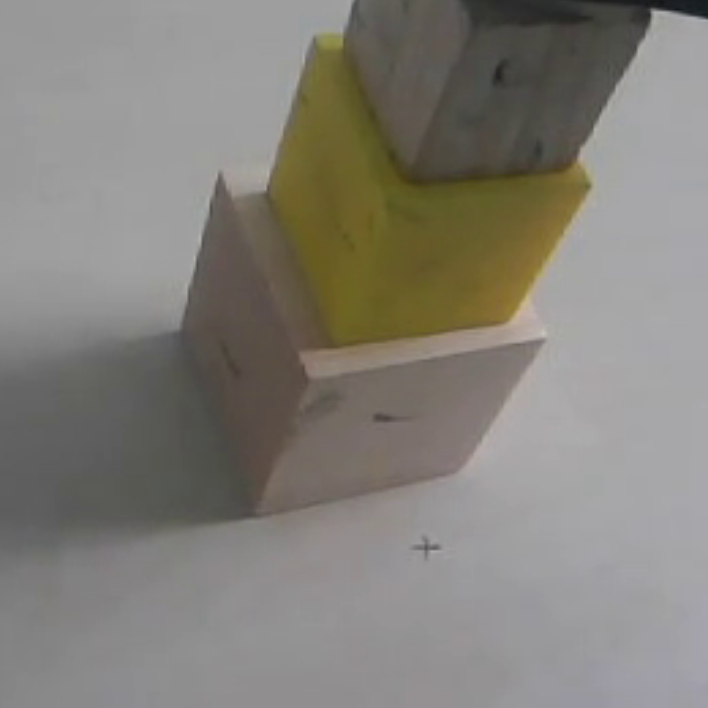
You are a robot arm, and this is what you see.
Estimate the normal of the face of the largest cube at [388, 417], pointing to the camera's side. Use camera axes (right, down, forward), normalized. x=0.36, y=0.79, z=-0.49
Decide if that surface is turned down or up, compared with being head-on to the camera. Down.
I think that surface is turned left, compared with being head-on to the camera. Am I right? No.
